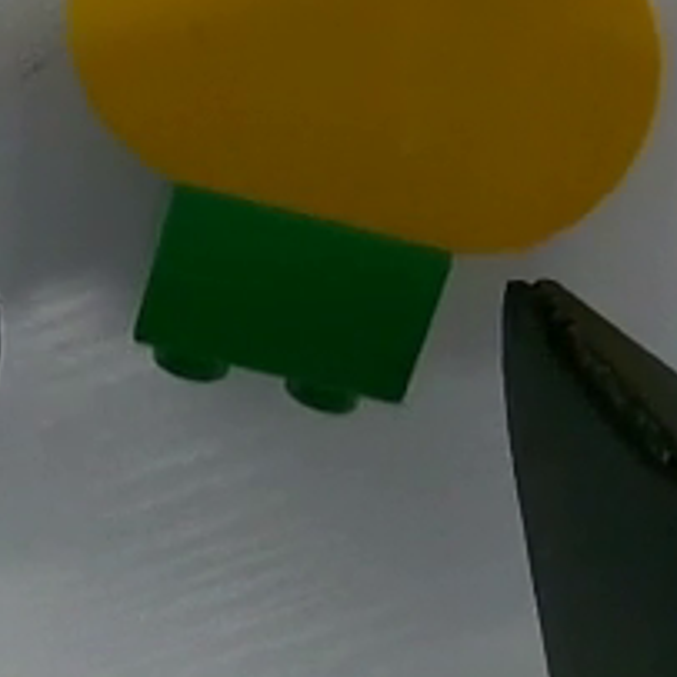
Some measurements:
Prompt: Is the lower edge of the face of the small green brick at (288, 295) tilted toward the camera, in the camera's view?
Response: no

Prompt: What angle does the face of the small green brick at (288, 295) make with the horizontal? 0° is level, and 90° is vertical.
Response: 5°

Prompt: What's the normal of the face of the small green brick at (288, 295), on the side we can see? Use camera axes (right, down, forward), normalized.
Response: [0.04, 0.49, -0.87]

